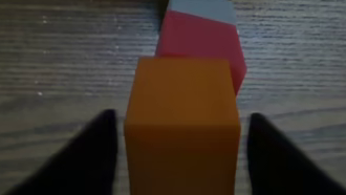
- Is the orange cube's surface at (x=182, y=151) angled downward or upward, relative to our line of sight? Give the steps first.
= Normal (right, down, forward): x=-0.01, y=0.52, z=-0.85
Result: down
